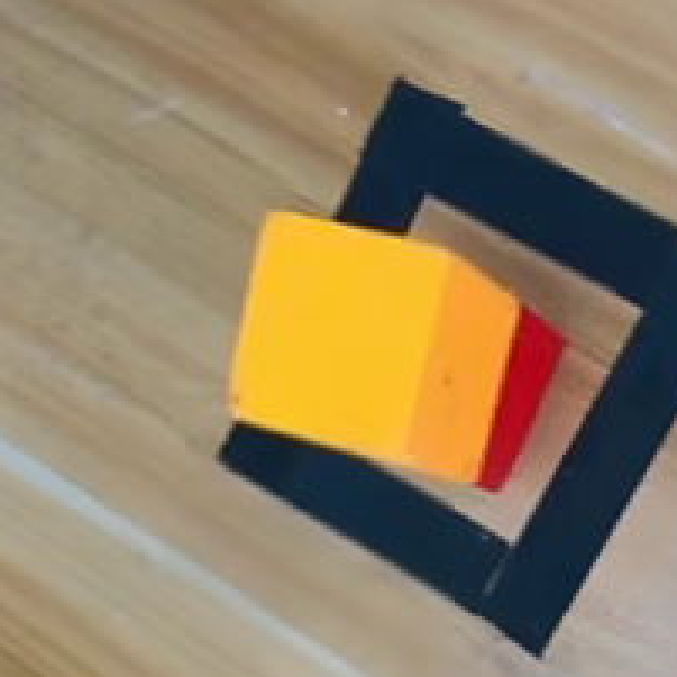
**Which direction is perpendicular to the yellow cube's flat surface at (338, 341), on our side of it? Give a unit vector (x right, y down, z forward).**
(-0.44, -0.20, -0.88)

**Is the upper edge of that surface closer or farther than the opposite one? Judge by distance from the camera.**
farther

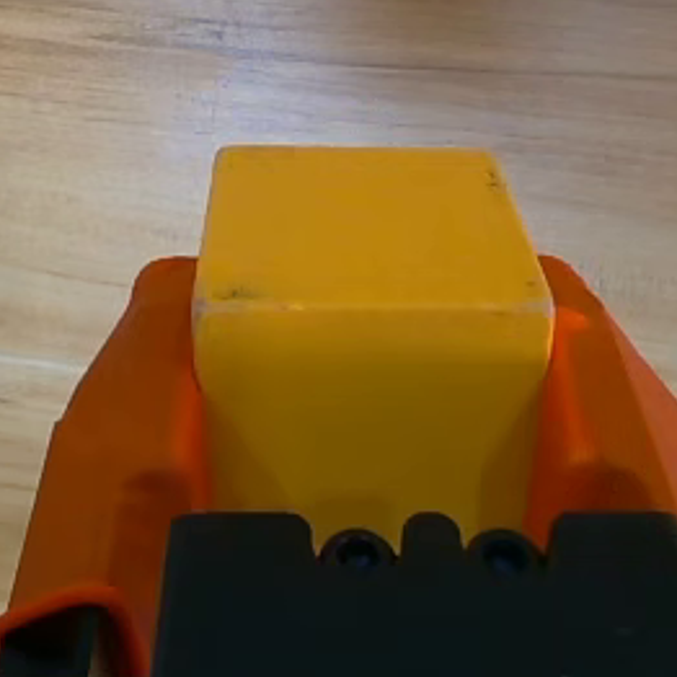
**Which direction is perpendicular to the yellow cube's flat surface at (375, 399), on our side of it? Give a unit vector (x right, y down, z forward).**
(0.03, 0.53, -0.85)

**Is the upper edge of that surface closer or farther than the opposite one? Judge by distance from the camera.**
closer

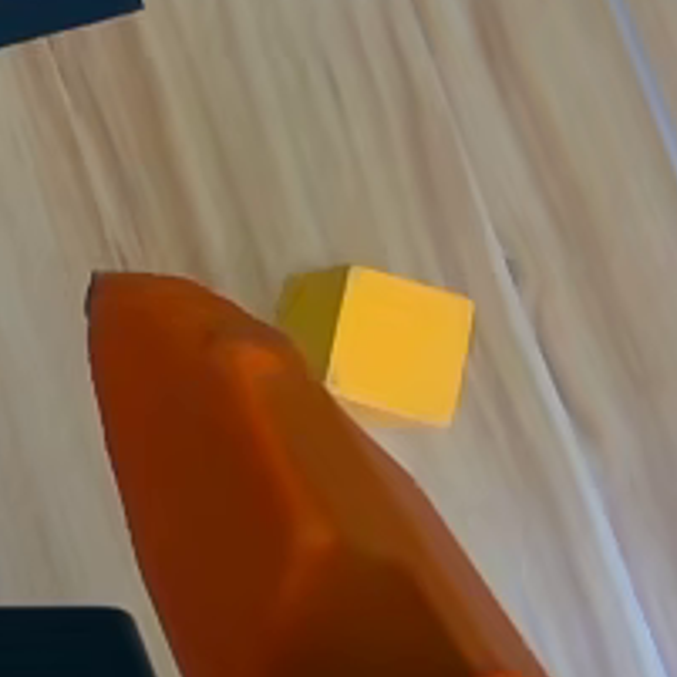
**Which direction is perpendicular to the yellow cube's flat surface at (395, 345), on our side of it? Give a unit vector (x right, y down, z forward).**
(0.45, -0.06, -0.89)

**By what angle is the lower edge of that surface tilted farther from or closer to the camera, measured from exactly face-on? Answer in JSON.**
{"direction": "closer", "degrees": 4}

